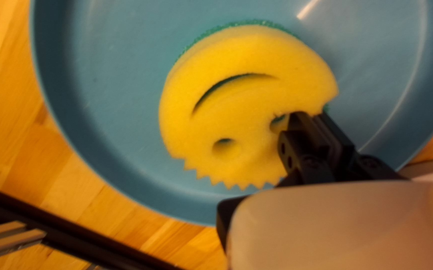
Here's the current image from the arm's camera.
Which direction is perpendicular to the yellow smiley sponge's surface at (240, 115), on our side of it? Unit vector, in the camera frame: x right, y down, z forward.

x=0.06, y=0.58, z=-0.81

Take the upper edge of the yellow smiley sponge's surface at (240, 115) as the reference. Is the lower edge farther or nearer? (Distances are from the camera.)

farther

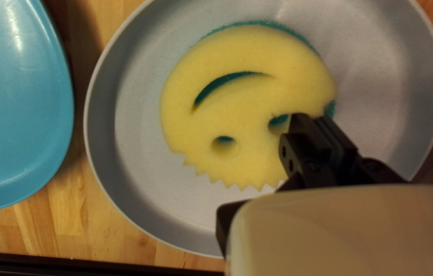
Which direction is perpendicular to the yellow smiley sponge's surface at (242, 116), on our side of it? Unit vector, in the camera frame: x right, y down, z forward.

x=-0.02, y=0.49, z=-0.87

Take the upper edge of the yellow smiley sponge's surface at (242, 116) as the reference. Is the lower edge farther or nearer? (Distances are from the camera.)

farther

